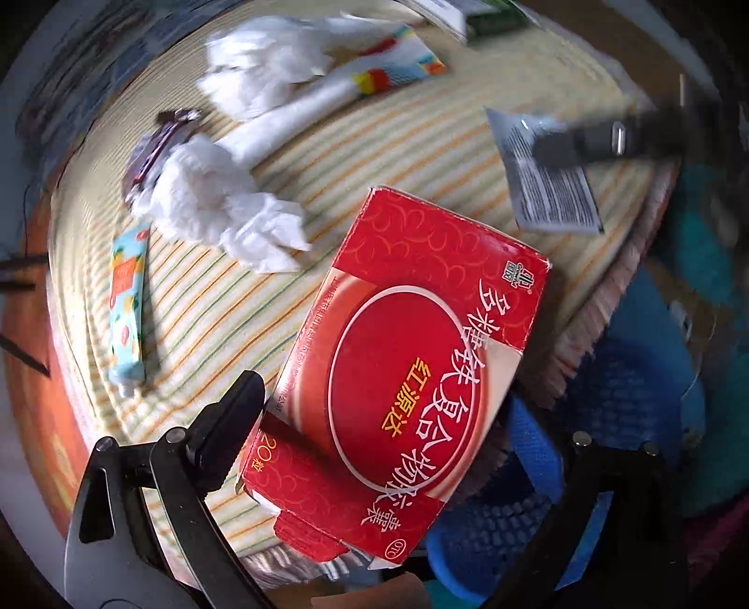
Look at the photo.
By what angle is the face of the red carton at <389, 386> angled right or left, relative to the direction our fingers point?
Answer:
Left by 11 deg.
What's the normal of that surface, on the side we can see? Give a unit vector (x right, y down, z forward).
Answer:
[-0.16, -0.20, -0.97]
